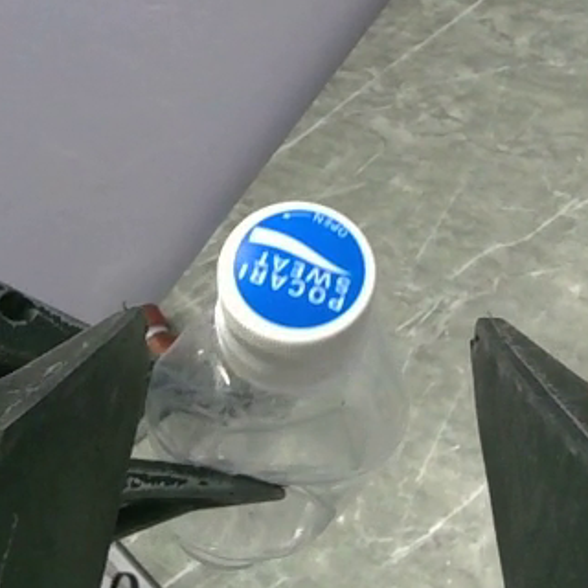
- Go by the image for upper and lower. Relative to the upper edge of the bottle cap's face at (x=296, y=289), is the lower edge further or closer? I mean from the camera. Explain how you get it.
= Normal (right, down, forward): x=0.03, y=-0.19, z=-0.98
Result: Closer
